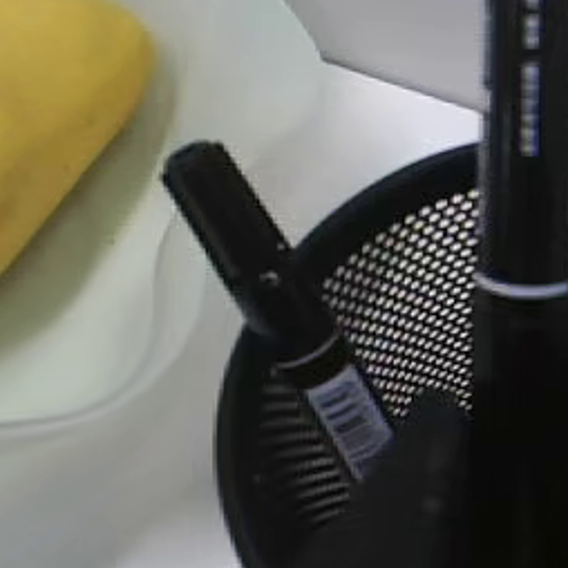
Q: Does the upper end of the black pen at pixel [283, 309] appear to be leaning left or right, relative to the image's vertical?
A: left
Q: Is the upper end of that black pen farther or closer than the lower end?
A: closer
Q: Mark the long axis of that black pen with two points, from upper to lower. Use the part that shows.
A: [182, 147] and [381, 467]
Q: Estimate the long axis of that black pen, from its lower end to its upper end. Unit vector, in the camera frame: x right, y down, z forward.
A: [-0.46, -0.77, -0.45]
